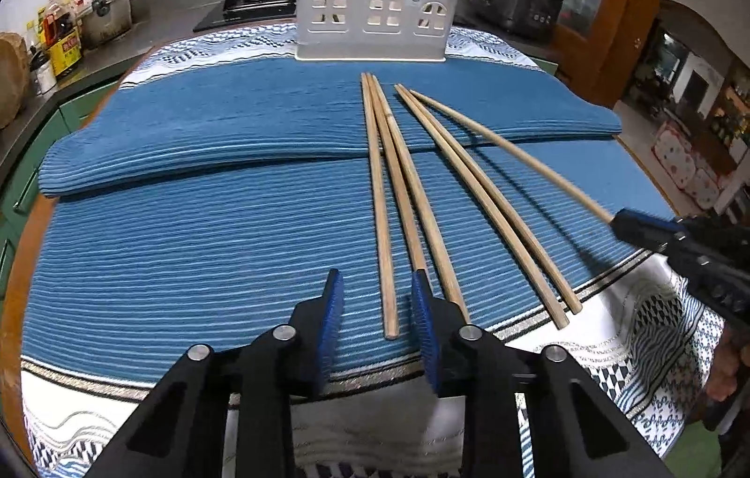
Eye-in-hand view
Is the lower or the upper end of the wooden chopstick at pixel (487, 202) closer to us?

The lower end.

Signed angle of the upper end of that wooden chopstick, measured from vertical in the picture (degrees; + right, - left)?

-35

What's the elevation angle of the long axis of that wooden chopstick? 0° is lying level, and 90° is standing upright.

2°.

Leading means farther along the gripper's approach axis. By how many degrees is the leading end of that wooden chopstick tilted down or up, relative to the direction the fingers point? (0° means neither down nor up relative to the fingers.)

41° up.

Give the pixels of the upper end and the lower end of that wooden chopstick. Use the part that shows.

(396, 85) and (563, 327)

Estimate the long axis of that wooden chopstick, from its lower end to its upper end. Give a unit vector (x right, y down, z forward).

[-0.38, -0.82, 0.42]

